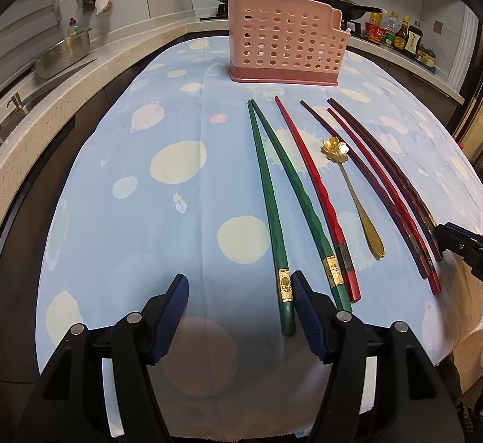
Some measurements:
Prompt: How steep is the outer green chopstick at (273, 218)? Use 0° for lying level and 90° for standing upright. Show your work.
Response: Ends: upper (248, 101); lower (290, 336)
Axis, lower to upper (right, down, forward): (-0.08, -0.86, 0.50)
Up: (0.01, -0.49, -0.87)
Result: 1 degree.

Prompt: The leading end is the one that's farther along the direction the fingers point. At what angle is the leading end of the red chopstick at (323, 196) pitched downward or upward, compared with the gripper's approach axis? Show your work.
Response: Ends: upper (275, 96); lower (355, 302)
Axis, lower to upper (right, down, forward): (-0.12, -0.86, 0.49)
Fingers: (-0.03, -0.27, 0.96)
Result: Up by 45 degrees.

